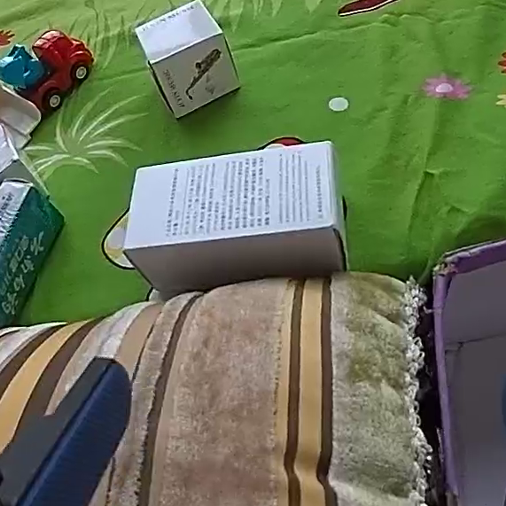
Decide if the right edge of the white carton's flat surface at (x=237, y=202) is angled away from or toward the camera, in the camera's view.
Toward.
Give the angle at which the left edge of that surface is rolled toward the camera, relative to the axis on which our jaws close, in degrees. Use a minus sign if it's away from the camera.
-9
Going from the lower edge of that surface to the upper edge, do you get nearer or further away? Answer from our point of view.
Further away.
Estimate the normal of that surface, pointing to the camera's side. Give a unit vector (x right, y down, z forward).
(-0.25, -0.49, -0.84)
